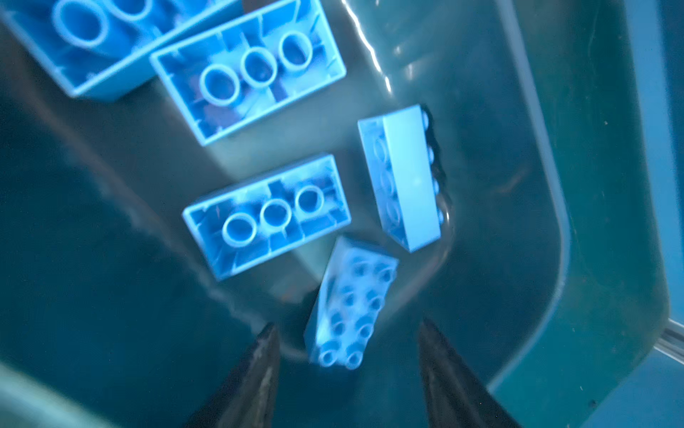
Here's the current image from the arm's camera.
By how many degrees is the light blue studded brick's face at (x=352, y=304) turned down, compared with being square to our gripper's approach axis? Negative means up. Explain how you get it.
Normal (right, down, forward): (0.30, 0.27, -0.92)
Fingers: (0.00, -0.51, 0.86)
Result: -14
